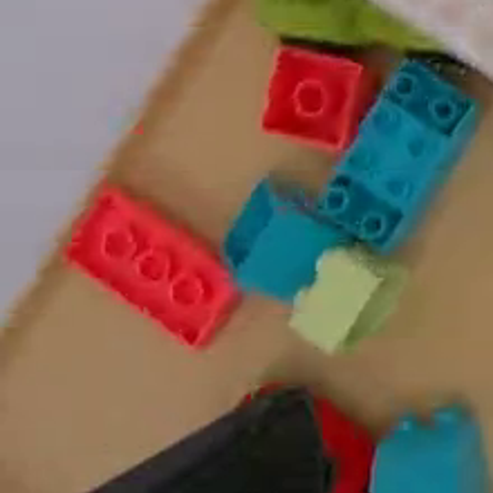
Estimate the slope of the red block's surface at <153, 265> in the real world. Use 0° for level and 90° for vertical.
1°.
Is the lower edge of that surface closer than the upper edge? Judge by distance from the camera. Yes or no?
No.
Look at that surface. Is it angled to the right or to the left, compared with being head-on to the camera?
Left.
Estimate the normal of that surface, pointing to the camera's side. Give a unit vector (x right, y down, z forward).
(-0.52, 0.12, -0.84)
